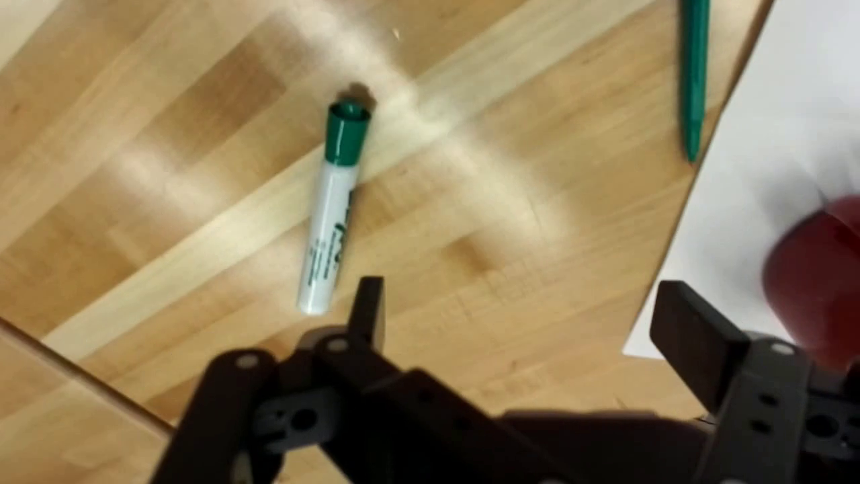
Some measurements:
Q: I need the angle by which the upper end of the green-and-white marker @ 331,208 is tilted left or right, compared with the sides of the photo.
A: Right by 11°.
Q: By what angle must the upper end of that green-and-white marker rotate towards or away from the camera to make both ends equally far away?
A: Turn it away from the camera by 34°.
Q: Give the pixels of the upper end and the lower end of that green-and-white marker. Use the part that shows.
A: 351,100 and 312,314
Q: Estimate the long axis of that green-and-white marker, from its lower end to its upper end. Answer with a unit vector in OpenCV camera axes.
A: [0.26, -0.80, -0.54]
